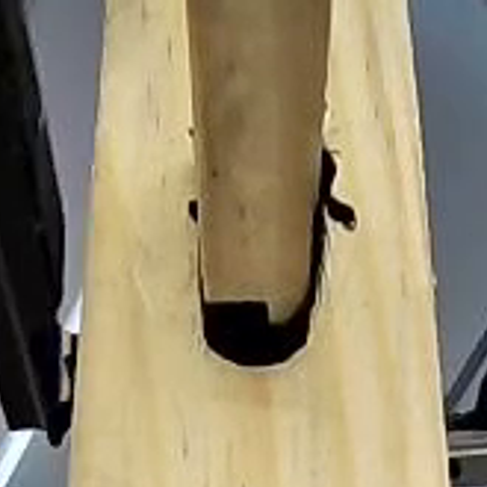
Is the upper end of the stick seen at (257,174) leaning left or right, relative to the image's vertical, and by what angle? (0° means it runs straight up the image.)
0°
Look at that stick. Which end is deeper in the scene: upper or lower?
lower
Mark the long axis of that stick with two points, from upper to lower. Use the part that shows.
(259,0) and (257,323)
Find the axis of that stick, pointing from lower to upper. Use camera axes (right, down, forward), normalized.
x=0.00, y=-0.86, z=-0.52
